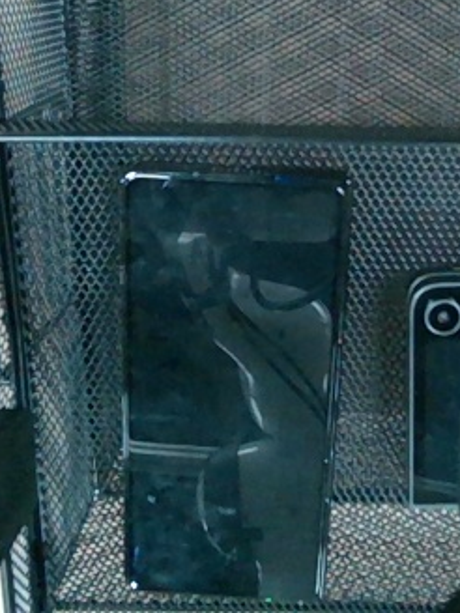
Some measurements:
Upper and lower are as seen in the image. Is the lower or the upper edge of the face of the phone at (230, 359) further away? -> the lower edge
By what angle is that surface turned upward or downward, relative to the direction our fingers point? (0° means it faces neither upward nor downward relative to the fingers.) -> 8 degrees downward
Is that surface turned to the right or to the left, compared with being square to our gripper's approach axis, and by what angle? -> 1 degree to the left
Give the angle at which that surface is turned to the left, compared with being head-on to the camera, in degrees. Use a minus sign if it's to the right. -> 6
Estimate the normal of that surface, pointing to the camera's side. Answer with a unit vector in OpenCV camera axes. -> [-0.10, 0.43, -0.90]
